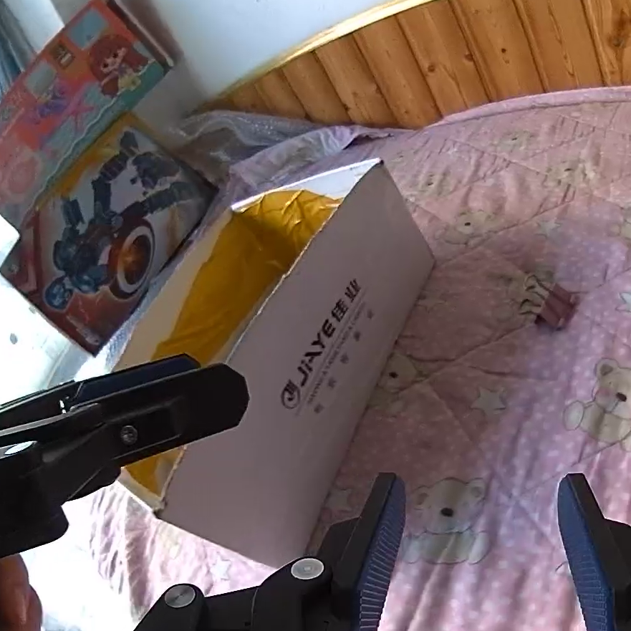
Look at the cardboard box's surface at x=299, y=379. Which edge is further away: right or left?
The right edge
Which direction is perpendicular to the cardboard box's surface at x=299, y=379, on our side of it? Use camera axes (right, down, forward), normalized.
(0.69, 0.00, -0.72)
